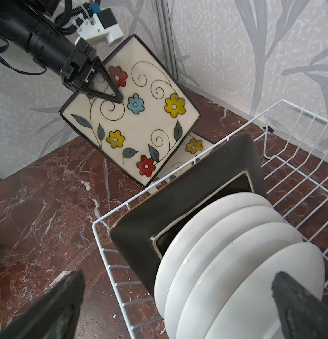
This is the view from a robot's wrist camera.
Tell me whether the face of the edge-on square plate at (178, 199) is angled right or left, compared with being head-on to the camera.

Right

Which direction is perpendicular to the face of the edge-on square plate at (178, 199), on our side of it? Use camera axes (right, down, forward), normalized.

[0.16, -0.07, -0.98]

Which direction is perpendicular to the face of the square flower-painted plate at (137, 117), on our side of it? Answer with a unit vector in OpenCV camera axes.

[0.32, 0.10, -0.94]

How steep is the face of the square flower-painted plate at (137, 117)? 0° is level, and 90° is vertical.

55 deg

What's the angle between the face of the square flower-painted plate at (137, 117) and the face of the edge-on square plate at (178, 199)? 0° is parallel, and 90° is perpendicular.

14 deg

